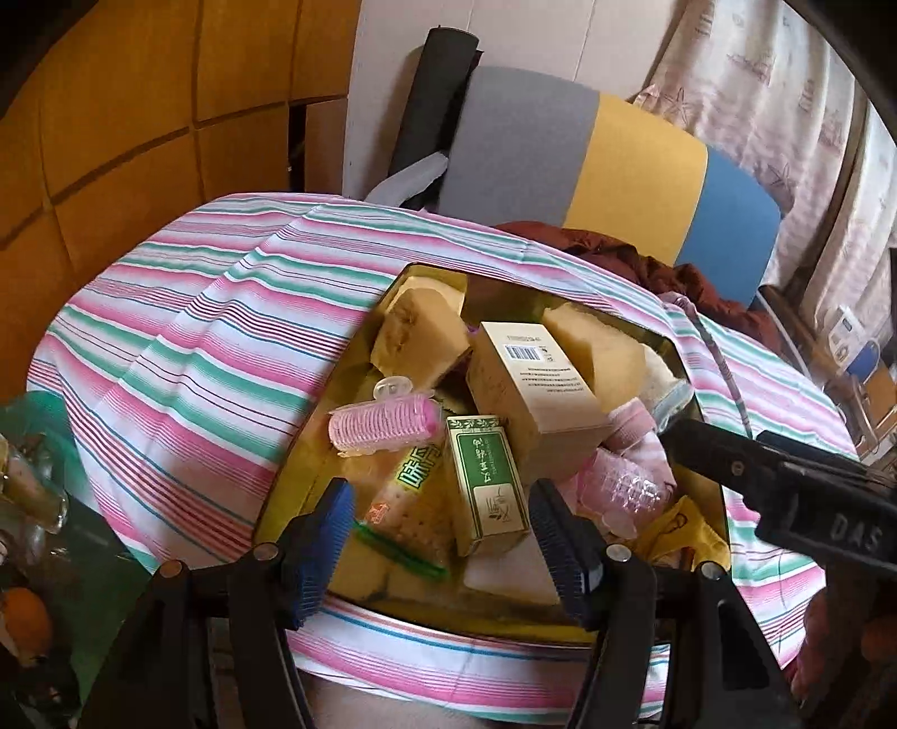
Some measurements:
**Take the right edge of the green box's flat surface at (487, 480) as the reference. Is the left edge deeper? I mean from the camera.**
no

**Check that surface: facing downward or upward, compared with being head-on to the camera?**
upward

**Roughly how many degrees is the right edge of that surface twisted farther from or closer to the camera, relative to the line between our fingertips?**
farther from the camera by 6°

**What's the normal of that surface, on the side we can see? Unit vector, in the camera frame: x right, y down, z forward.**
(0.13, -0.70, -0.70)

